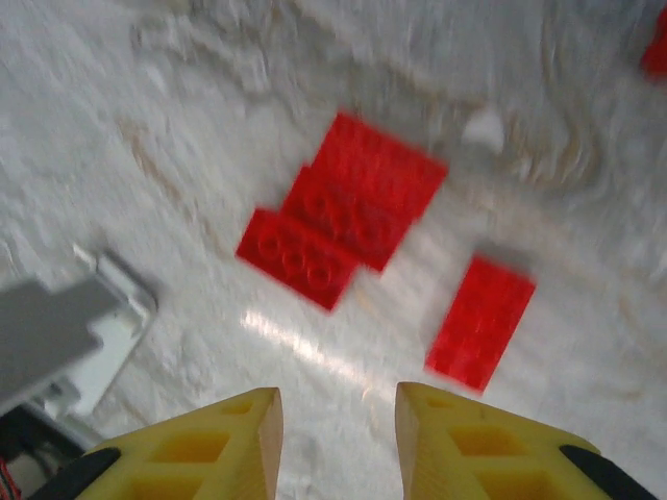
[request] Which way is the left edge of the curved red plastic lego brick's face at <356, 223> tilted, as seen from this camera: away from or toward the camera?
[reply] Away from the camera
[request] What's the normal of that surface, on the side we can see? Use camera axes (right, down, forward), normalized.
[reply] (-0.30, 0.10, -0.95)
